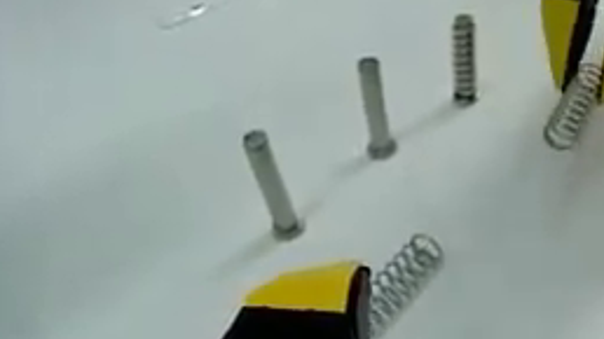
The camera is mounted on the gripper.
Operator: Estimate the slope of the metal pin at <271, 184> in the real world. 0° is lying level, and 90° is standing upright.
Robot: 89°
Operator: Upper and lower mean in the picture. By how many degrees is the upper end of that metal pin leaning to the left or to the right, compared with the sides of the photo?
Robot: to the left by 21°
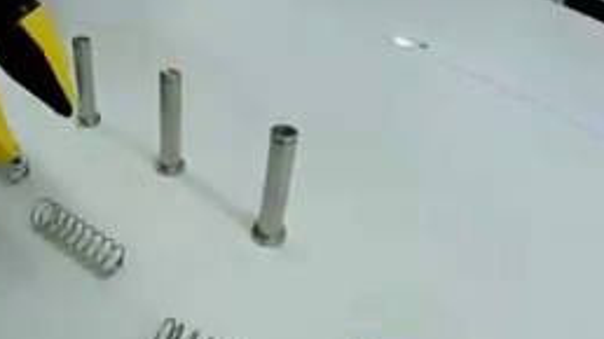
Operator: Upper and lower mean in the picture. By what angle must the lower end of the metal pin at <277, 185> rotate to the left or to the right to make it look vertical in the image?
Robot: turn it to the right by 9°
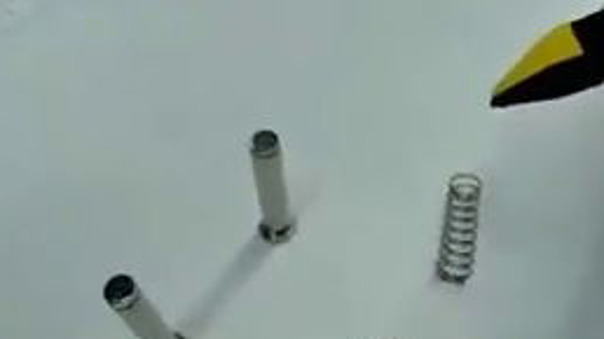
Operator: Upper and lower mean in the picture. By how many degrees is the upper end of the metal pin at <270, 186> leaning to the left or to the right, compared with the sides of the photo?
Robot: to the left by 9°
